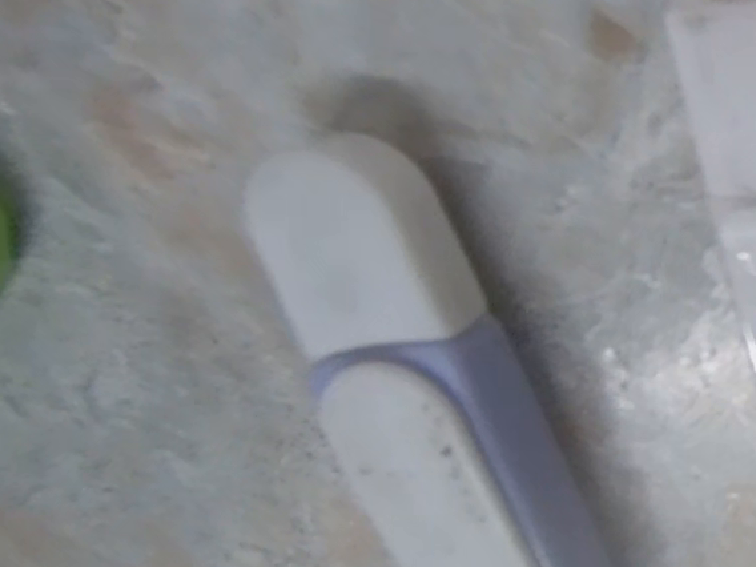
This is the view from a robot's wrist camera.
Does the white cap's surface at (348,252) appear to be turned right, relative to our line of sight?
nope
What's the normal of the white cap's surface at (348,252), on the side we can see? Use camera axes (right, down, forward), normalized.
(-0.67, 0.31, -0.68)
